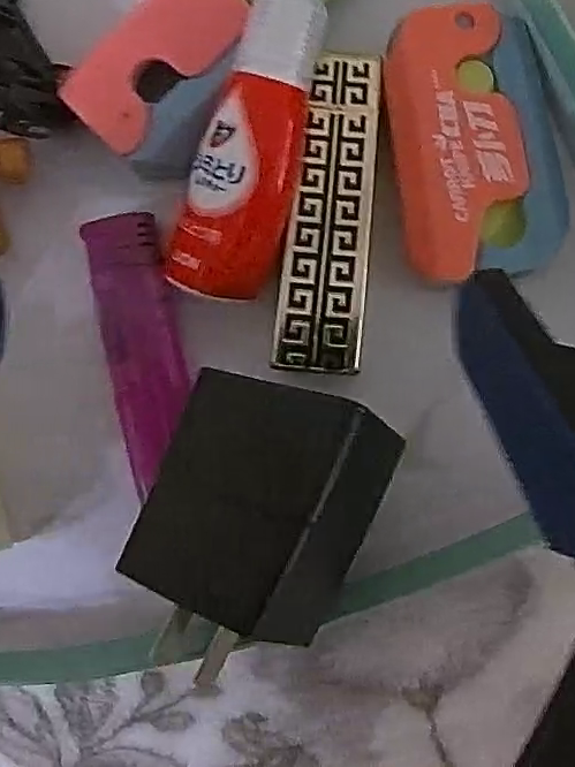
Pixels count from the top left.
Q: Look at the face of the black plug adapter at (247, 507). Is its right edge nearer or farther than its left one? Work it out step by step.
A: Normal (right, down, forward): (-0.43, -0.32, -0.84)
Result: nearer
